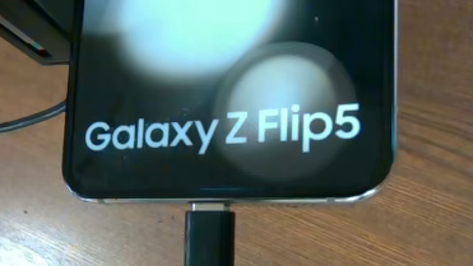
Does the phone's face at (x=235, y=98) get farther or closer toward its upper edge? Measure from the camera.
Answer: farther
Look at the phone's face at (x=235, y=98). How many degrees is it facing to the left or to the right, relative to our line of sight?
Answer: left by 13°
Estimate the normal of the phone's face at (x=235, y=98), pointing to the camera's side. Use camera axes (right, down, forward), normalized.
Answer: [-0.20, -0.29, -0.93]
